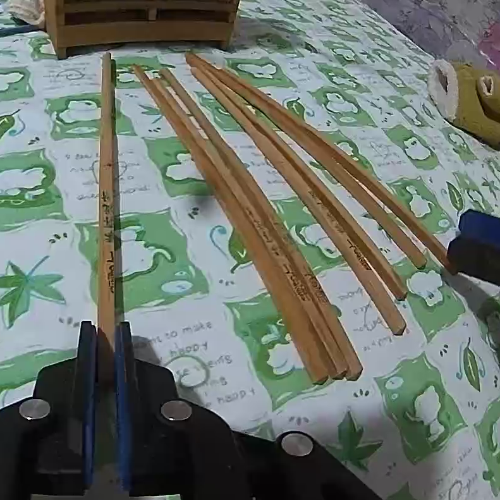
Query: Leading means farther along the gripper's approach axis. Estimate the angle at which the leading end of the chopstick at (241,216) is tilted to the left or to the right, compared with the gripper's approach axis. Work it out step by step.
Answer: Ends: upper (137,64); lower (329,377)
Axis, lower to upper (right, down, forward): (-0.46, -0.79, 0.41)
Fingers: (-0.36, -0.30, 0.89)
Result: 20 degrees left
